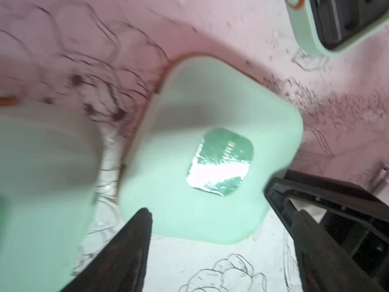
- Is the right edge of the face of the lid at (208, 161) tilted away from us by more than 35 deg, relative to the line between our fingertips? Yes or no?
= no
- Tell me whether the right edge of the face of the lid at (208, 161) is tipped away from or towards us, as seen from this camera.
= away
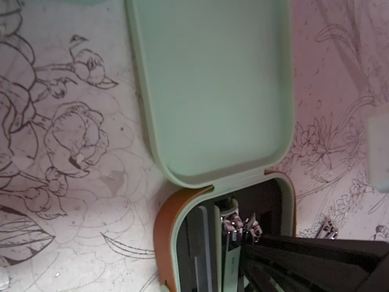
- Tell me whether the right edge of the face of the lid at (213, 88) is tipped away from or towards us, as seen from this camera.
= away
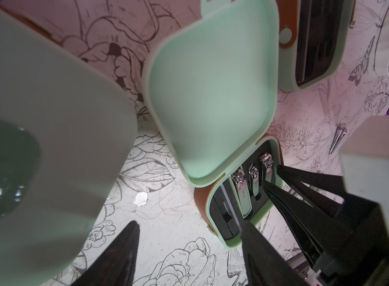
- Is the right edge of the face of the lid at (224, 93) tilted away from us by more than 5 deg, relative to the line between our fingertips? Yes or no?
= yes
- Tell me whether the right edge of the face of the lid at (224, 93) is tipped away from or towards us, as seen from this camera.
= away
